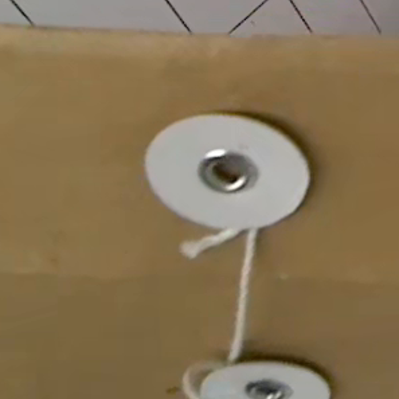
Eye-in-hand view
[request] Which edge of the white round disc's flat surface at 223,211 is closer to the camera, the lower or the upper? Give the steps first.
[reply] Normal (right, down, forward): [-0.35, 0.70, -0.62]
Result: upper
